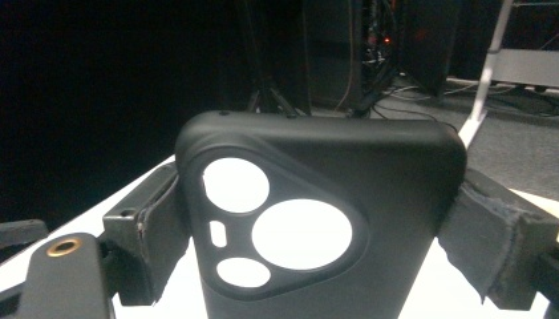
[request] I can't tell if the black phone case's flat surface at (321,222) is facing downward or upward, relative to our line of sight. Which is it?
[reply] downward
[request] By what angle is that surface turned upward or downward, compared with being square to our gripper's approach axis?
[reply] downward by 8 degrees
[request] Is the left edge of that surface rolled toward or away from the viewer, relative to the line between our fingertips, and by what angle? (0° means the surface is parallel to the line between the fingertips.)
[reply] away from the viewer by 2 degrees
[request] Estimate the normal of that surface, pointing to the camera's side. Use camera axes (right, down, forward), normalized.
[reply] [-0.03, 0.43, -0.90]
